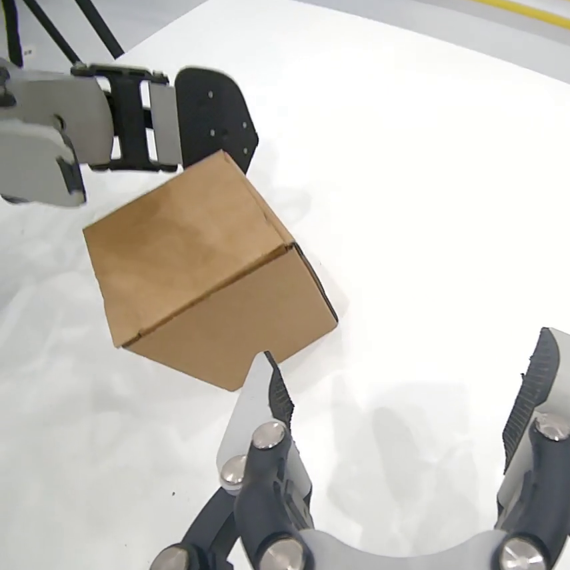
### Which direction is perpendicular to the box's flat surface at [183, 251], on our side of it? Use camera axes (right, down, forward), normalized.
(-0.39, -0.47, -0.79)

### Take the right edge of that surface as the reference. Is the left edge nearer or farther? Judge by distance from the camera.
farther

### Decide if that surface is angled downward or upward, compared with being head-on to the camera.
up

